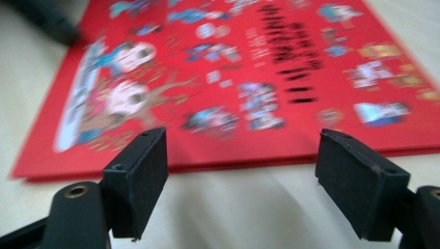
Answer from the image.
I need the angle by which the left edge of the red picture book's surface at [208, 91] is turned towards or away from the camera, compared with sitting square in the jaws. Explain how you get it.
Normal (right, down, forward): x=0.01, y=-0.54, z=-0.84
Line between the fingertips: x=1.00, y=0.01, z=0.01
Result: 0 deg
